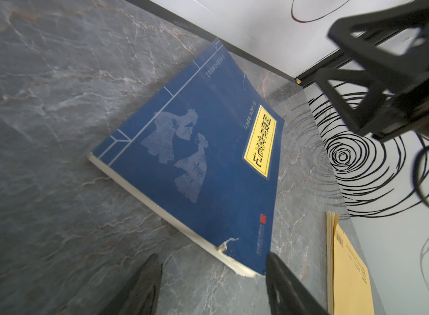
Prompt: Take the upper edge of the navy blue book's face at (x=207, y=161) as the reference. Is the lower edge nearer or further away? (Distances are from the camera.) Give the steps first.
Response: Normal (right, down, forward): x=0.63, y=-0.33, z=-0.71
Result: nearer

